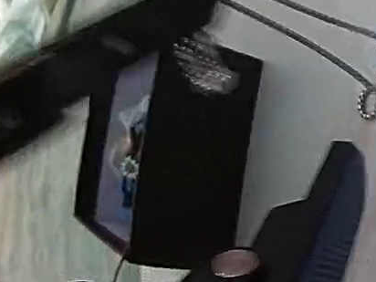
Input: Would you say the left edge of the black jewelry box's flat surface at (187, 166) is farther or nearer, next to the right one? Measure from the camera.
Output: nearer
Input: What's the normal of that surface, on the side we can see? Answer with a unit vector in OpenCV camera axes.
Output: [0.44, 0.07, -0.90]
